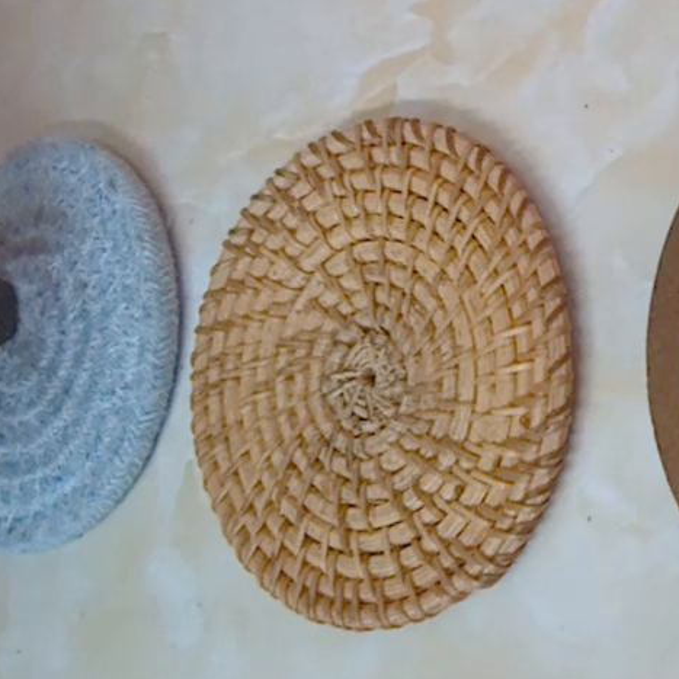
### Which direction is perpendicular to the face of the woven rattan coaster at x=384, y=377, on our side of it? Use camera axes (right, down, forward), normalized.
(-0.70, -0.10, -0.71)

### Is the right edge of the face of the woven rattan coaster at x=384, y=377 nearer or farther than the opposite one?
Nearer

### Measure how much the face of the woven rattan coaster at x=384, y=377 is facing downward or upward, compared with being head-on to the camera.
6 deg upward

